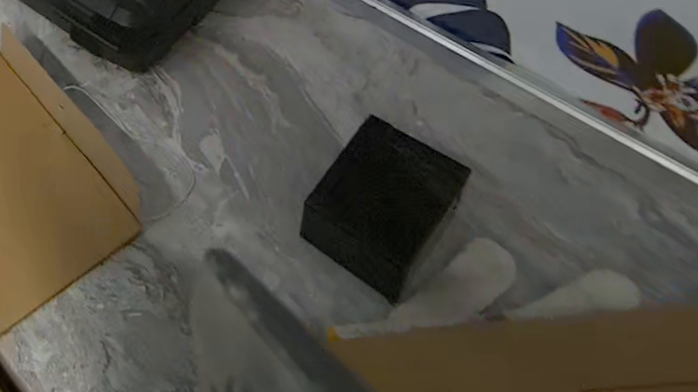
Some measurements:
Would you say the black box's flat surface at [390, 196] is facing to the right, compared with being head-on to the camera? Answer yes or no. yes
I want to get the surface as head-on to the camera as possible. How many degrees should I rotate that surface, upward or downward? turn it down by 31°
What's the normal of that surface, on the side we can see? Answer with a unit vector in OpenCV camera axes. x=0.18, y=-0.50, z=-0.85
